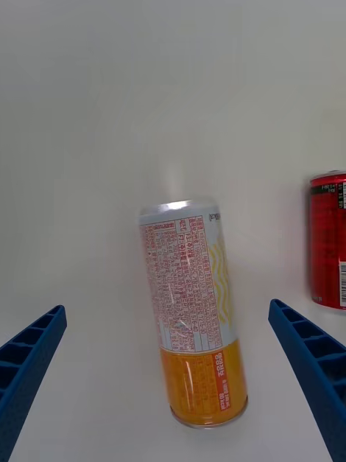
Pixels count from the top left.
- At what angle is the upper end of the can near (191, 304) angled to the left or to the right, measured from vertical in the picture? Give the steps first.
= Ends: upper (173, 202); lower (211, 426)
Result: 10° to the left.
